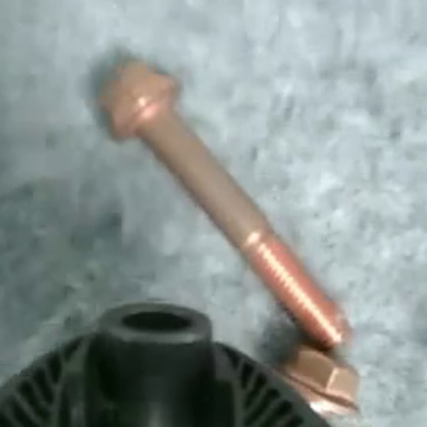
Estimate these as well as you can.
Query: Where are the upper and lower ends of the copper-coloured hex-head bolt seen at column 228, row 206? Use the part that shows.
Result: column 115, row 70 and column 341, row 343
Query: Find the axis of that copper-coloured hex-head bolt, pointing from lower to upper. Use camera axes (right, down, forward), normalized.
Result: x=-0.64, y=-0.77, z=0.02
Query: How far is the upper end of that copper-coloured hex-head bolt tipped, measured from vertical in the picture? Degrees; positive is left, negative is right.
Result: 40
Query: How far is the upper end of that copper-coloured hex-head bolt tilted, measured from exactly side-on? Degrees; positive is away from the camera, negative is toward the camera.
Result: 1
